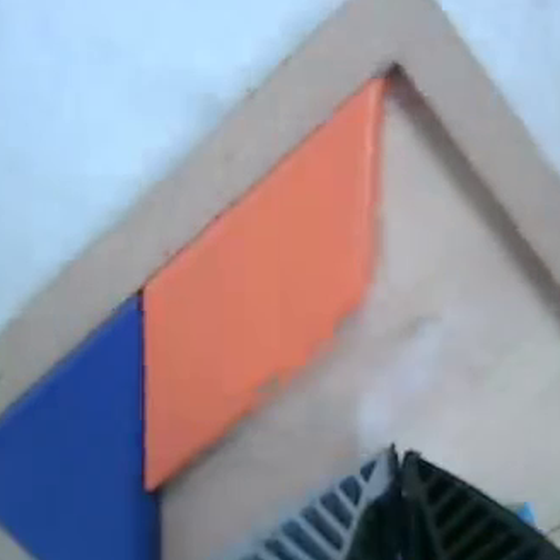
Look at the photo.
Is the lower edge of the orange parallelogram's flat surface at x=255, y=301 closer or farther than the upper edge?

farther

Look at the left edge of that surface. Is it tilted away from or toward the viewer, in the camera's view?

away from the viewer

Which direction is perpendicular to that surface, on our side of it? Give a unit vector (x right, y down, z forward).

[-0.21, 0.20, -0.96]

